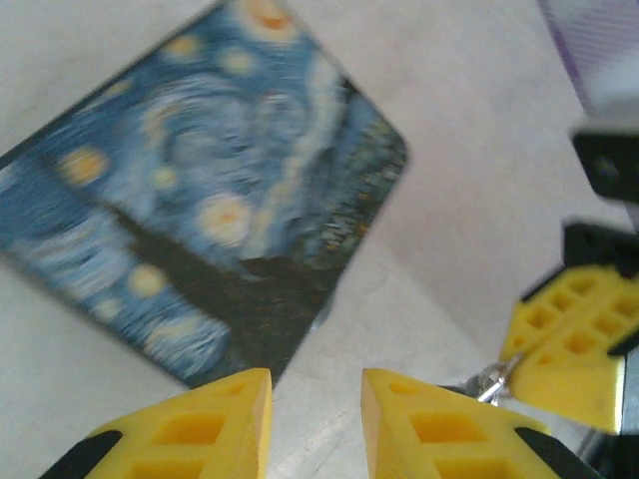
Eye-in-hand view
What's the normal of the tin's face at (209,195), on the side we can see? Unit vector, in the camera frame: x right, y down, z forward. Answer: [0.52, -0.21, -0.83]
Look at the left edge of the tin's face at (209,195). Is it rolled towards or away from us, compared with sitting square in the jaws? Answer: towards us
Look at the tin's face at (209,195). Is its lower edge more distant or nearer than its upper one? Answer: nearer
